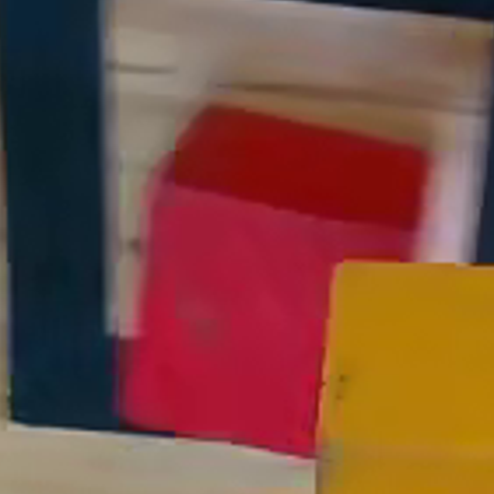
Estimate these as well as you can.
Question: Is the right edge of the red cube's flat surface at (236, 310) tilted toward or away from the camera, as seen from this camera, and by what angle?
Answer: toward by 13 degrees

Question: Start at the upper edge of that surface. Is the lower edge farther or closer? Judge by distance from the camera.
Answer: farther

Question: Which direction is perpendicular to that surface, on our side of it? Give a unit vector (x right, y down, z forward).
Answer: (-0.20, 0.32, -0.93)

